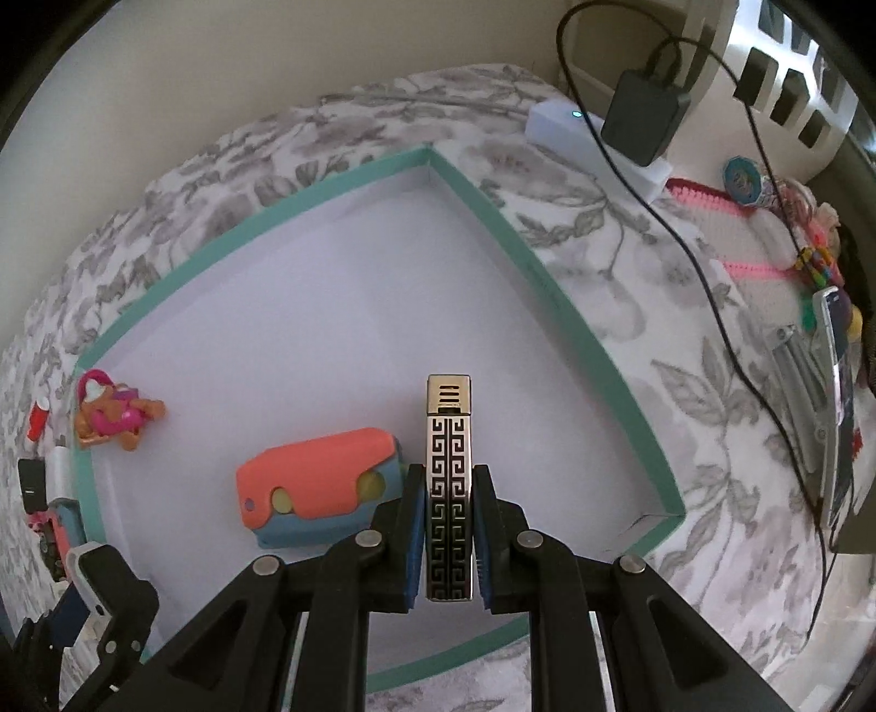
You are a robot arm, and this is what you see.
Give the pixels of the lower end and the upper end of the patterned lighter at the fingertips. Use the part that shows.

x=448, y=600 and x=450, y=375

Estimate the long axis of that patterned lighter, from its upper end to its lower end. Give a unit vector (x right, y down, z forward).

[-0.02, 0.90, -0.43]

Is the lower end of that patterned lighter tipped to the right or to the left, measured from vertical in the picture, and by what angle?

to the left by 1°

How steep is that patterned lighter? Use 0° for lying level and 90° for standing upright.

3°

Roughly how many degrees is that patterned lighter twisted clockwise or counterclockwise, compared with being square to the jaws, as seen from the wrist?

clockwise by 1°

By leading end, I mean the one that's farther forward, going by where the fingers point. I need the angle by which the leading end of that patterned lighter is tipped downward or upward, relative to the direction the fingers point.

upward by 55°

